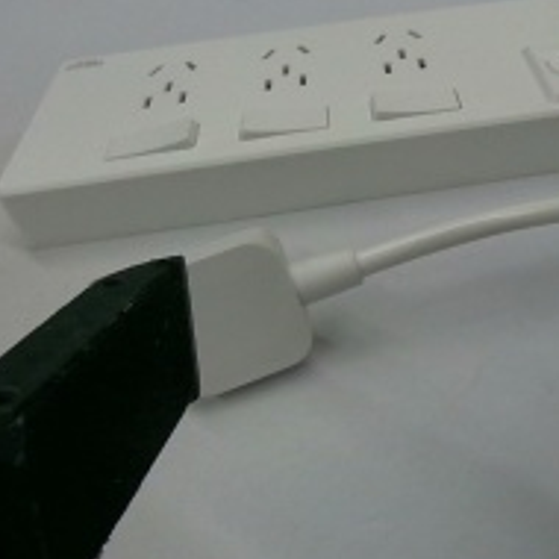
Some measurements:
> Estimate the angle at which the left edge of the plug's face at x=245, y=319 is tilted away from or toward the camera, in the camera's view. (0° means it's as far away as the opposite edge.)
toward by 1°
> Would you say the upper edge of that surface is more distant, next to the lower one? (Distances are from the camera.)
nope
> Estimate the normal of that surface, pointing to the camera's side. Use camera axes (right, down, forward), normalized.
(0.06, 0.34, -0.94)
